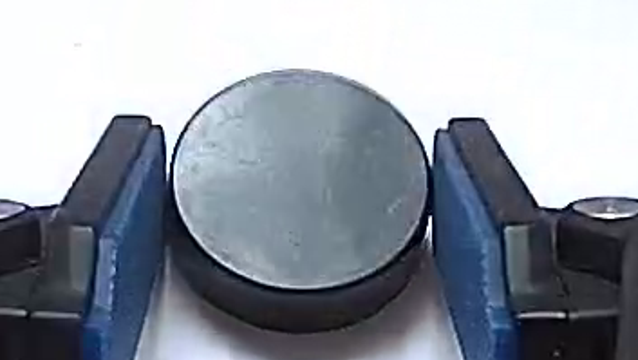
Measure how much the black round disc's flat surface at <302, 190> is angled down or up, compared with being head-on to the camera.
Up by 23 degrees
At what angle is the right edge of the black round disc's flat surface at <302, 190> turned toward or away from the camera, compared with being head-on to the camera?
Away from the camera by 2 degrees
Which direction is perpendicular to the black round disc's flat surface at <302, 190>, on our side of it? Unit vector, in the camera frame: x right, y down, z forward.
(0.04, -0.40, -0.92)
